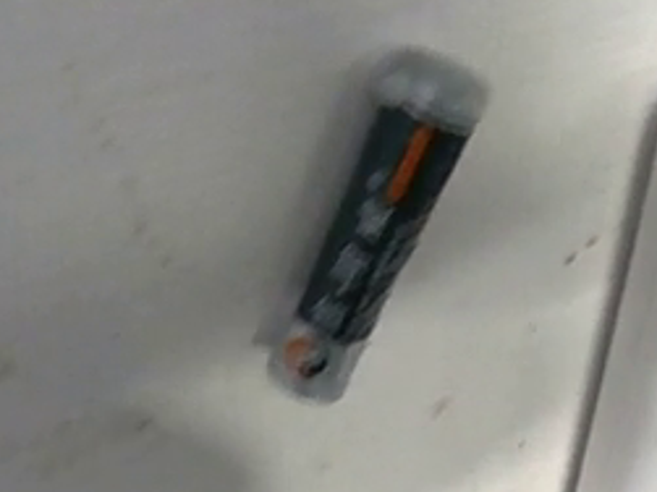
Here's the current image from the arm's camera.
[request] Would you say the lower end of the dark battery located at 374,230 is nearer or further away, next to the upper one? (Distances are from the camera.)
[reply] Further away
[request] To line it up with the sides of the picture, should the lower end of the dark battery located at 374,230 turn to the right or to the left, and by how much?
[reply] Turn it 24 degrees to the right
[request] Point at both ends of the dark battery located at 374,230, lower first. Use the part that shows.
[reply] 301,395 and 450,61
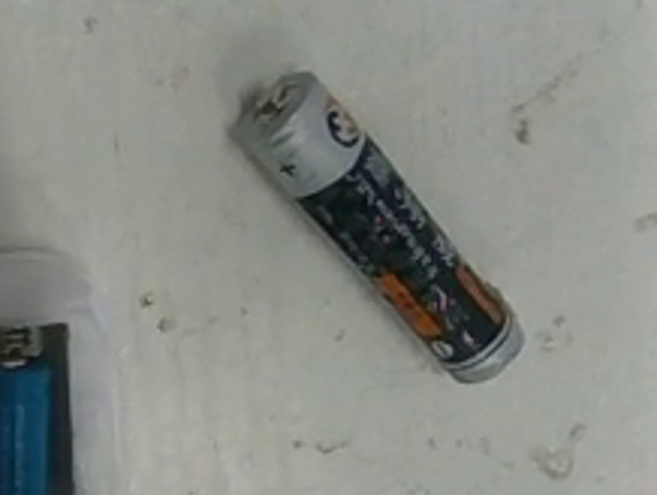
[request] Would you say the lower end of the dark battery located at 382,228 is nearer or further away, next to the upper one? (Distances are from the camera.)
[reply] Further away
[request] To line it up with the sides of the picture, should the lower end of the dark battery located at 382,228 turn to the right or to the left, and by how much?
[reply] Turn it 40 degrees to the left
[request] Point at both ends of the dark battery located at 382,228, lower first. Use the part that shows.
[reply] 499,371 and 265,87
